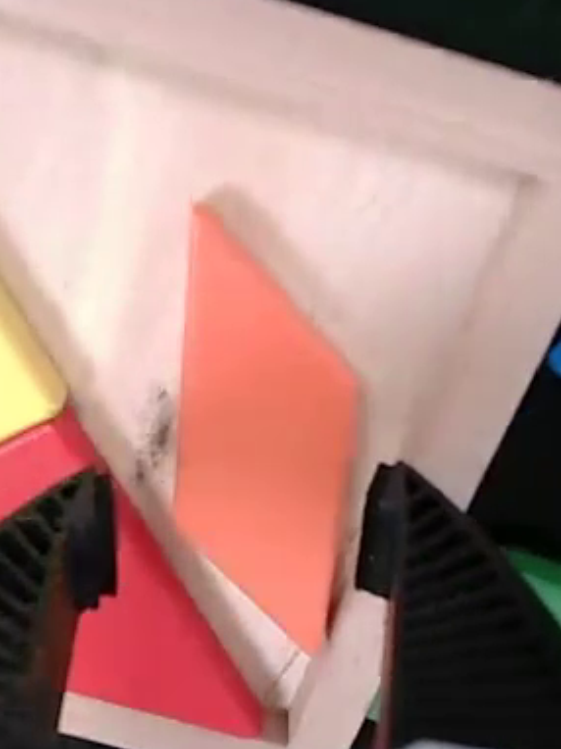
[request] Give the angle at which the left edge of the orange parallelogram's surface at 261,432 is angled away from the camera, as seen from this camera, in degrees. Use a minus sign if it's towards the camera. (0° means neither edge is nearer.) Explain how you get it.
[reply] Normal (right, down, forward): (-0.24, 0.38, -0.89)
Result: 17
